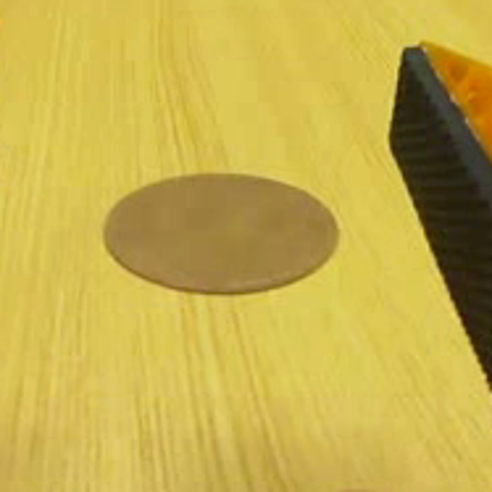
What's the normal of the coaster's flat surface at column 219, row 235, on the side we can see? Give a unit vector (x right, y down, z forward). x=0.01, y=-0.72, z=-0.69
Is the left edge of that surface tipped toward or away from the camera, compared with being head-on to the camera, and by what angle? 0 deg
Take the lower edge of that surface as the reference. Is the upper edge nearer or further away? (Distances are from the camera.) Further away
